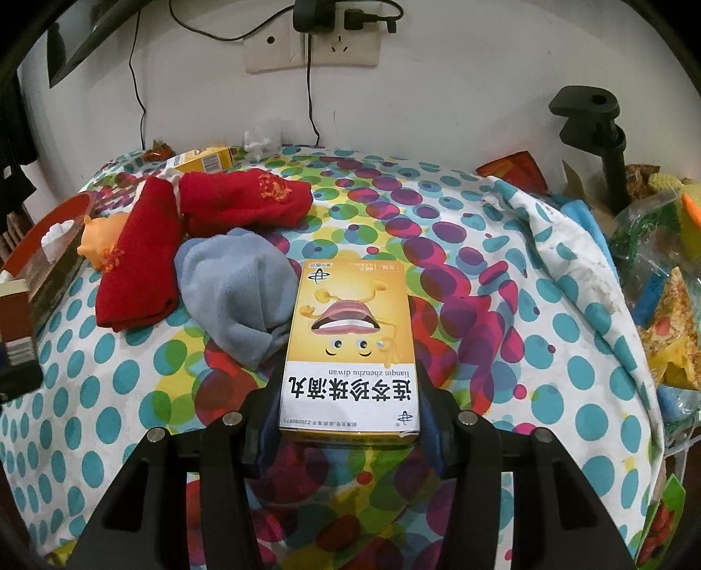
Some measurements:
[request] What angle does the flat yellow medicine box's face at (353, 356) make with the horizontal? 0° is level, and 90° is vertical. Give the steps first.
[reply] Normal (right, down, forward): x=0.00, y=-0.65, z=-0.76
Up: x=0.00, y=-0.66, z=-0.75
Result: 1 deg.
